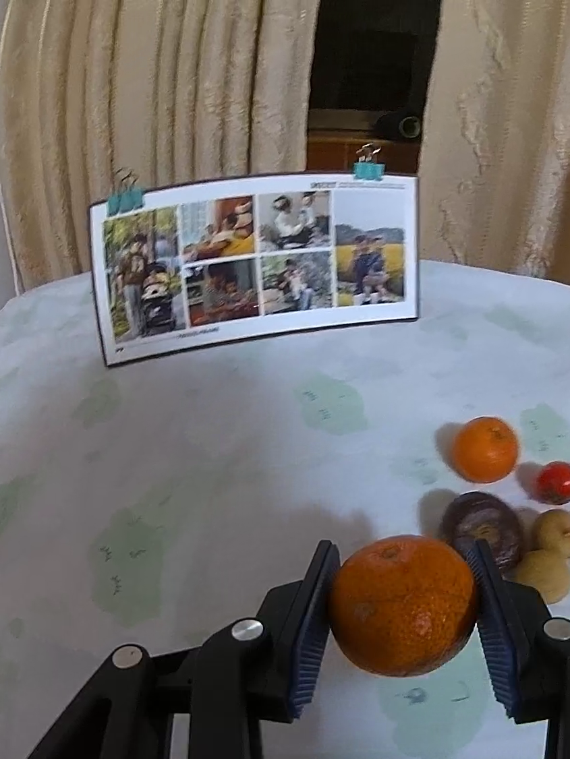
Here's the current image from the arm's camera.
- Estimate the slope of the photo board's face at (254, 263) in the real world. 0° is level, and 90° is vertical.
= 72°.
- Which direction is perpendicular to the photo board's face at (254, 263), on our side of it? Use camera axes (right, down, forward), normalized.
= (0.15, 0.26, -0.95)
